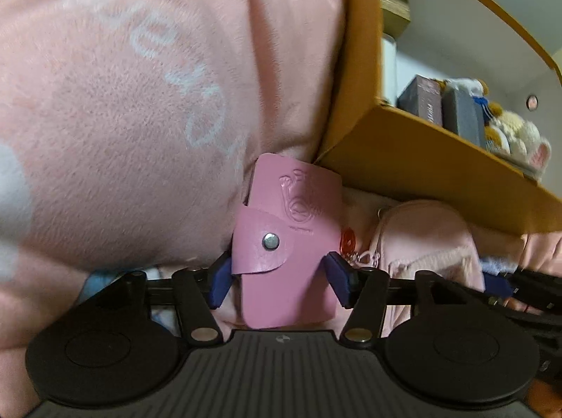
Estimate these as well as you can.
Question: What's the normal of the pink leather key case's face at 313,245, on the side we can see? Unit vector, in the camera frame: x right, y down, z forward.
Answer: x=0.51, y=-0.11, z=-0.85

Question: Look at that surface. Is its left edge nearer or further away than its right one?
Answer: Nearer.

